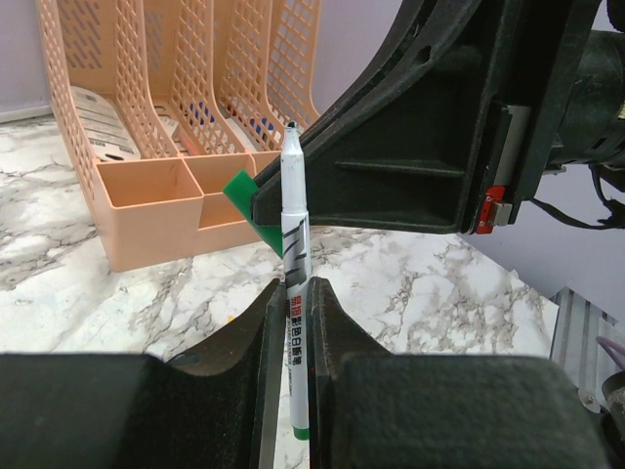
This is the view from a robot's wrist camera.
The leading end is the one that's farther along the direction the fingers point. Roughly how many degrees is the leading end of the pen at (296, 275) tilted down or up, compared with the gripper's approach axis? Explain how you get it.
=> Ends: upper (292, 122); lower (300, 439)
Axis, lower to upper (right, down, forward): [-0.01, -0.97, -0.22]
Fingers: [0.00, -0.76, 0.65]
Result: up by 54°
